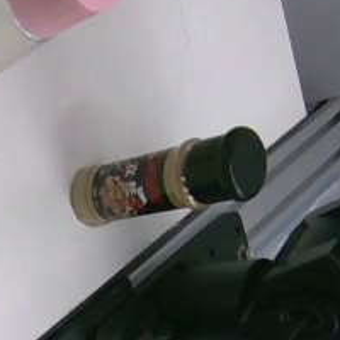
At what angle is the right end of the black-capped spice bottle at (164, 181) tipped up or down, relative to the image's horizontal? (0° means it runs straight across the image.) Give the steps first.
Ends: right (266, 158); left (72, 202)
Result: Up by 13 degrees
